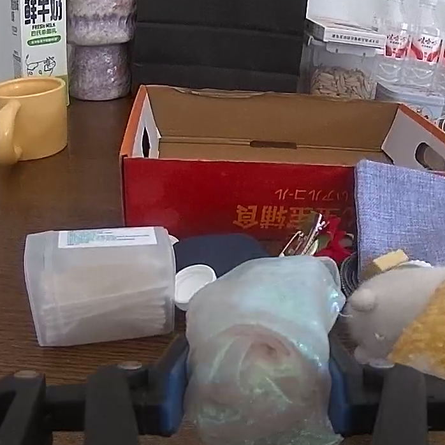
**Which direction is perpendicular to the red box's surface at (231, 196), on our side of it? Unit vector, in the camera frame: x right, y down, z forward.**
x=0.08, y=0.53, z=-0.84

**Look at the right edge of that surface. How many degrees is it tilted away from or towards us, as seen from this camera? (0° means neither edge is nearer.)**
6 degrees away

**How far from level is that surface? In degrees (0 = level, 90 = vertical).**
88 degrees

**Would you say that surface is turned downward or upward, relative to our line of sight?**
down

